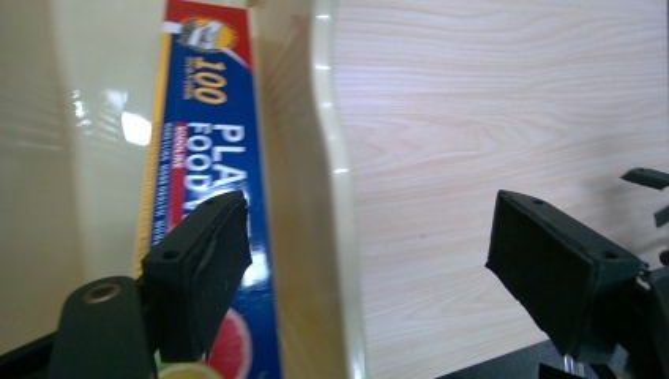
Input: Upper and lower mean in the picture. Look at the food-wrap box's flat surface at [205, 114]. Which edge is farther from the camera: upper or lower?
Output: the upper edge
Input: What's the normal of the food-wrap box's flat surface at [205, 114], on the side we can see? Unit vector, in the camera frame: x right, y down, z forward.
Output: x=0.24, y=-0.51, z=-0.83
